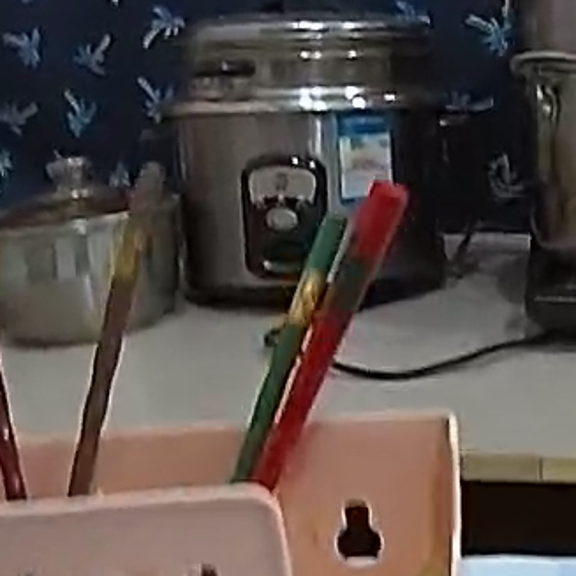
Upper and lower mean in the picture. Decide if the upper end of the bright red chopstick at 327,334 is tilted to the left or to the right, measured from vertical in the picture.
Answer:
Right.
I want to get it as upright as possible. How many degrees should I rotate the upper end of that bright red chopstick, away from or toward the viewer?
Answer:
0 deg.
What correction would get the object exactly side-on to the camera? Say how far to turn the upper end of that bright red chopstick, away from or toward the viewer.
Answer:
Turn it 14 deg away from the viewer.
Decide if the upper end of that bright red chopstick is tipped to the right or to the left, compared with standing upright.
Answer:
Right.
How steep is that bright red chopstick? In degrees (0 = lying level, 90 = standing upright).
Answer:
63 deg.
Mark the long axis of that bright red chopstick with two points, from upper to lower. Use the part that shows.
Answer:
395,184 and 262,485
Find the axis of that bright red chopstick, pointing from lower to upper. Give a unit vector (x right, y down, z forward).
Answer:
(0.37, -0.91, -0.21)
